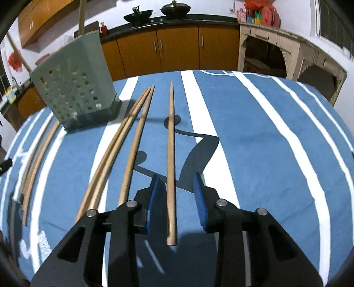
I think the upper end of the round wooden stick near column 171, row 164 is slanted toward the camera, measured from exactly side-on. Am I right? nope
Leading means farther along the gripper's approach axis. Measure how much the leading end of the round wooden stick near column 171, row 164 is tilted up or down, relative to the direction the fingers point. up by 36 degrees
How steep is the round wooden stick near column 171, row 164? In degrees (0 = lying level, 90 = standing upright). 0 degrees
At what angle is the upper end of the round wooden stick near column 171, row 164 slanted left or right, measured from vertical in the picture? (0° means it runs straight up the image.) 0 degrees
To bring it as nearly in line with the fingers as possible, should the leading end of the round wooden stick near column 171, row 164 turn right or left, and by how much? turn it right by 2 degrees
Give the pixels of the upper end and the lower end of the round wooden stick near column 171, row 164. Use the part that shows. column 171, row 82 and column 172, row 245
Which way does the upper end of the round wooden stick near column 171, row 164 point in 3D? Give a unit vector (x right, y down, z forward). [-0.02, -0.77, 0.63]
